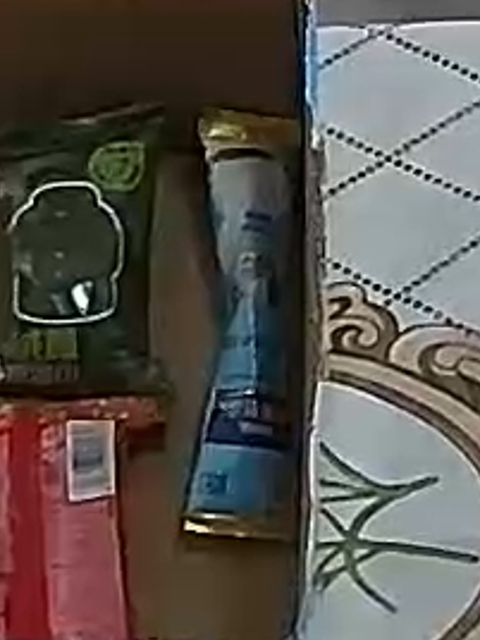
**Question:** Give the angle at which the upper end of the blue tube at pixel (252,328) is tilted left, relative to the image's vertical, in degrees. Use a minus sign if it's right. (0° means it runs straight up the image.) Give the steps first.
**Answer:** Ends: upper (256,119); lower (249,538)
Result: -1

